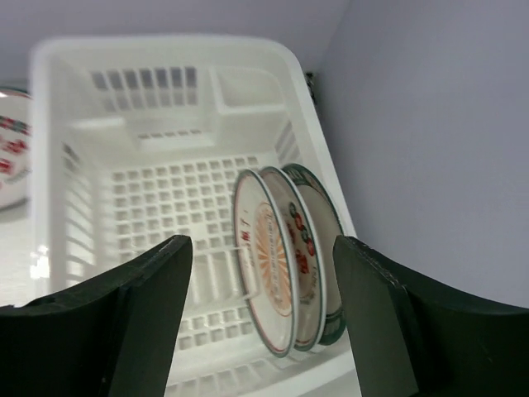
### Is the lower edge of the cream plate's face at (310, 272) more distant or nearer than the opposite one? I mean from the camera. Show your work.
Normal (right, down, forward): x=-0.73, y=0.12, z=-0.67
Result: more distant

